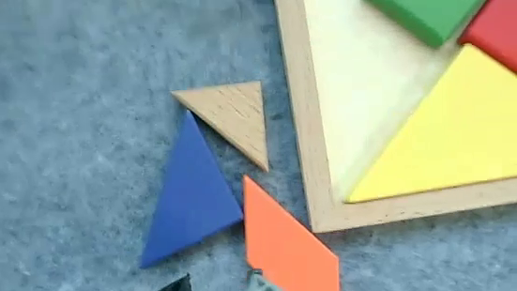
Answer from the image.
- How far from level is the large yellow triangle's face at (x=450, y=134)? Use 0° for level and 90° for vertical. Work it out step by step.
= Normal (right, down, forward): x=-0.05, y=-0.11, z=-0.99
Up: x=-0.03, y=-0.10, z=-0.99
Result: 1°
